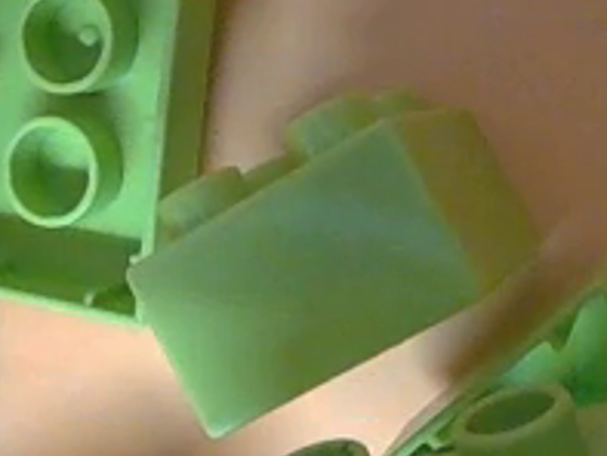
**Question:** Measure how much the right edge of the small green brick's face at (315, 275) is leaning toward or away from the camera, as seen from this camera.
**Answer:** Toward by 20°

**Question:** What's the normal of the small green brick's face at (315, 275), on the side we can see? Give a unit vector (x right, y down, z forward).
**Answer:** x=-0.34, y=0.14, z=-0.93

